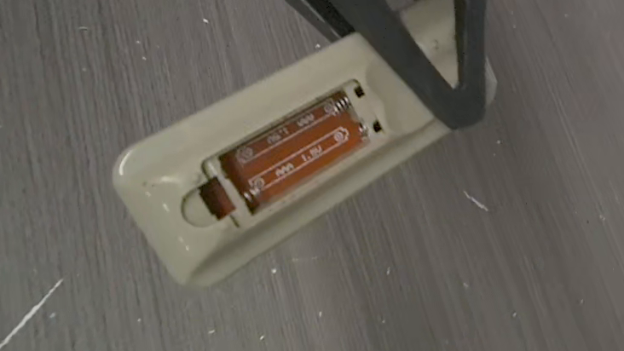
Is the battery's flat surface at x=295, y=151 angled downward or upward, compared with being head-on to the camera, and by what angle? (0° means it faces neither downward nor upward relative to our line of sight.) 6° upward
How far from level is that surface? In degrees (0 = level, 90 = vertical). 19°
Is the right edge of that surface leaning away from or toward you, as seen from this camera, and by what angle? 5° away from me
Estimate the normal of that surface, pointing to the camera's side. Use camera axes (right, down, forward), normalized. [0.11, -0.08, -0.99]
